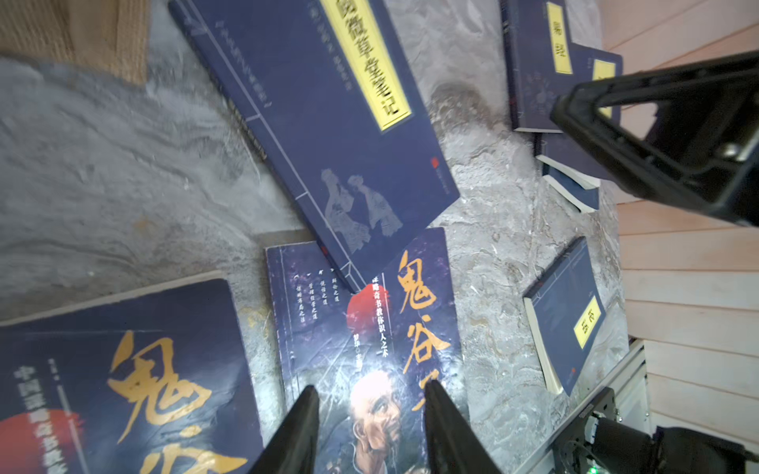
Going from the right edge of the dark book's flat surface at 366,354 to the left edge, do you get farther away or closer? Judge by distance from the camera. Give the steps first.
Normal (right, down, forward): [0.53, -0.08, -0.85]
Result: Closer
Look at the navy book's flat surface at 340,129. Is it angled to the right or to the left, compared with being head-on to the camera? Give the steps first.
Normal (right, down, forward): [0.53, -0.12, -0.84]
Result: To the right
